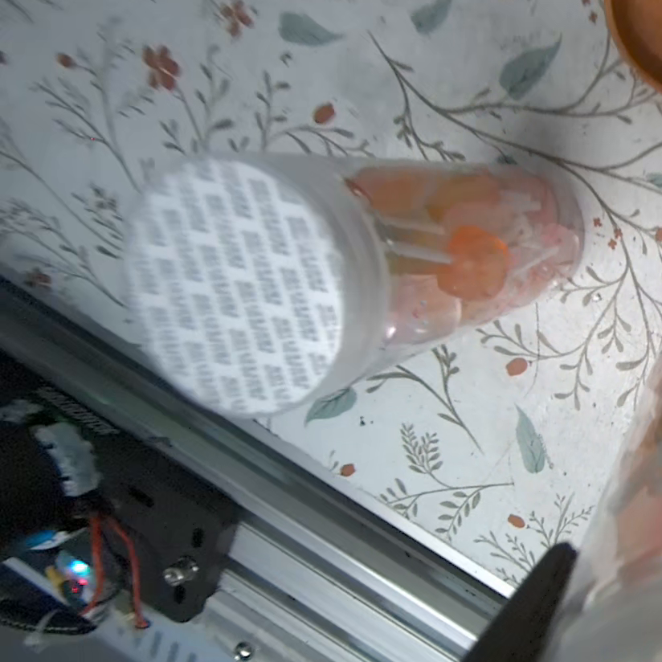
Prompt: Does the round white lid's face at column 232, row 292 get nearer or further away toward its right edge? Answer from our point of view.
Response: Nearer

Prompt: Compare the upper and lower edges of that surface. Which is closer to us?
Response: Upper

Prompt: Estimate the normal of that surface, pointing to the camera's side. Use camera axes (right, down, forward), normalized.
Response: [-0.69, 0.24, -0.68]

